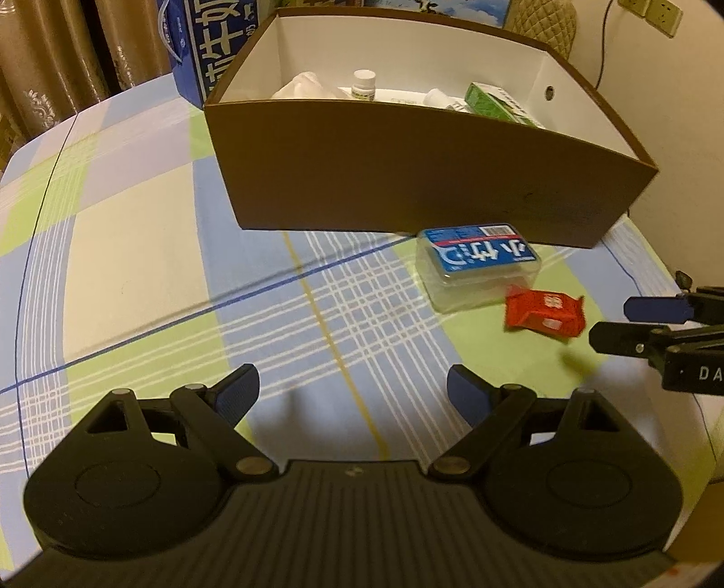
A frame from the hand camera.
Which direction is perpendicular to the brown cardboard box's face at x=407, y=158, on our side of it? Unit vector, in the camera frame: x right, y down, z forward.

[0.01, 0.89, -0.45]

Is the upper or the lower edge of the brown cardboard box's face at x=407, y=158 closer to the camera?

upper

